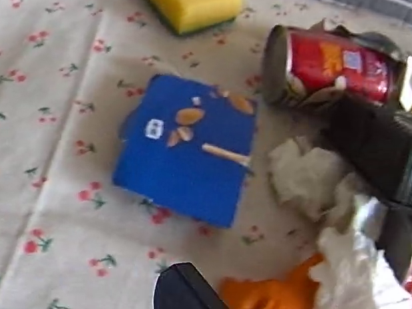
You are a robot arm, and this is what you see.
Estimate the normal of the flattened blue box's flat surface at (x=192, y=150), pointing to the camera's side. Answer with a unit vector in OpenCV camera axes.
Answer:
(0.25, -0.55, -0.80)
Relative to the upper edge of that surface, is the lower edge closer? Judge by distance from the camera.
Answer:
Yep.
